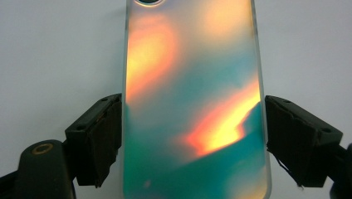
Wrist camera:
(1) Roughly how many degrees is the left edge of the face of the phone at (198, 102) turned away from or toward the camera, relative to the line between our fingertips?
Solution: 2° toward the camera.
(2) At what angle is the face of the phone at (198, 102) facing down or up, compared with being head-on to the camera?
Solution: 10° up.
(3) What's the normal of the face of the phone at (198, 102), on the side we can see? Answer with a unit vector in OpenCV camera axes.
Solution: [0.04, -0.19, -0.98]
